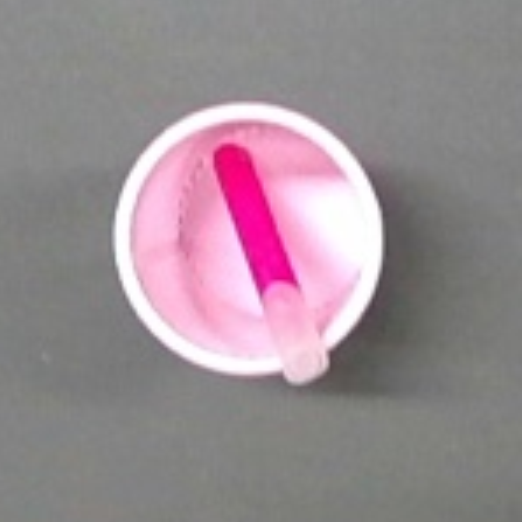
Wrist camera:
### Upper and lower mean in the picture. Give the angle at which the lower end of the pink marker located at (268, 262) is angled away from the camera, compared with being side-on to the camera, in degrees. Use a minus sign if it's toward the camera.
-25

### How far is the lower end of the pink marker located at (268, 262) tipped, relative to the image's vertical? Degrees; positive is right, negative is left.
19

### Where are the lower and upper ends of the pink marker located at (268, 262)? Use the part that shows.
(310, 380) and (226, 142)

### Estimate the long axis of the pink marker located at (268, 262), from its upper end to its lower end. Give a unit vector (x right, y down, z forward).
(0.30, 0.85, -0.43)

